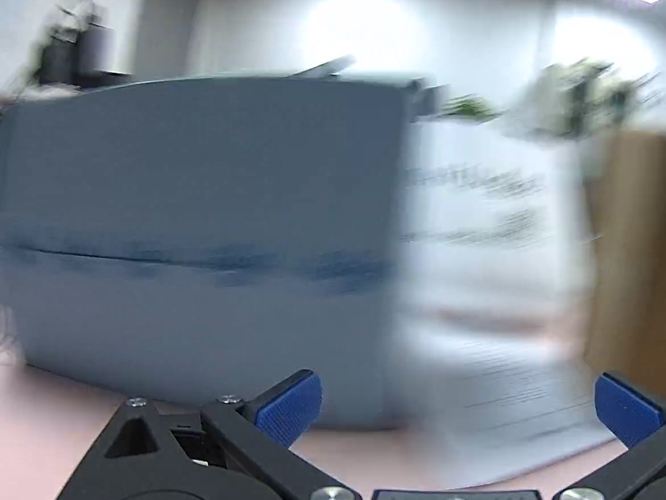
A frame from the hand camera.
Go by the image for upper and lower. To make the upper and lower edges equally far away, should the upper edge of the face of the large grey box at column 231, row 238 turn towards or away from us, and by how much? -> turn it 14 degrees away from us
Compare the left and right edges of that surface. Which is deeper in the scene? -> left
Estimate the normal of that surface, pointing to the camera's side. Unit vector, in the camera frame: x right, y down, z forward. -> (-0.16, 0.24, -0.96)
